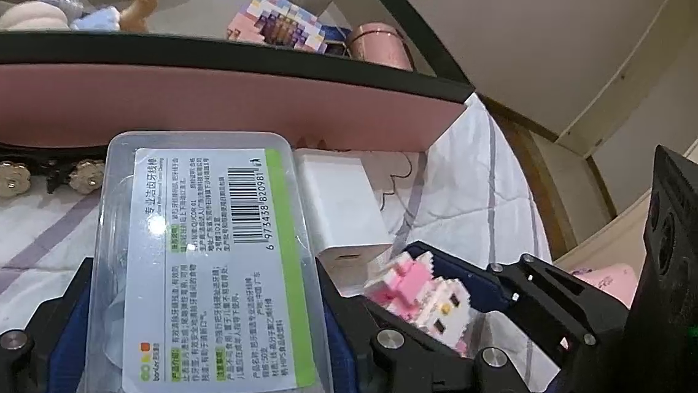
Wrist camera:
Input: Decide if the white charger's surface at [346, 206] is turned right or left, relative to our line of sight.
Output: right
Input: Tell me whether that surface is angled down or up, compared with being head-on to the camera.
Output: up
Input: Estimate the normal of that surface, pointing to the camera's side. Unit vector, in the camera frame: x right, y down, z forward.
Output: [0.55, -0.48, -0.68]
